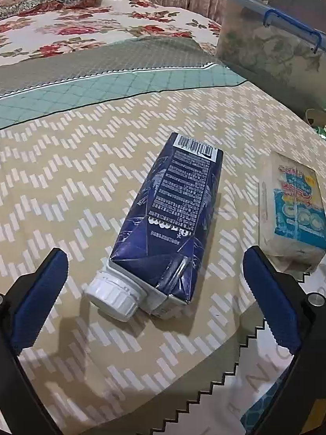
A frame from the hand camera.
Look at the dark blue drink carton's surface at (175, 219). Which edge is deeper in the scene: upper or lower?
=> the upper edge
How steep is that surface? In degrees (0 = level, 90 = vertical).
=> 1 deg
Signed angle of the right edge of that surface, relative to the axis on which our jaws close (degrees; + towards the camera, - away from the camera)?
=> -11
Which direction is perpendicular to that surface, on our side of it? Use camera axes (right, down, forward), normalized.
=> x=0.23, y=-0.53, z=-0.81
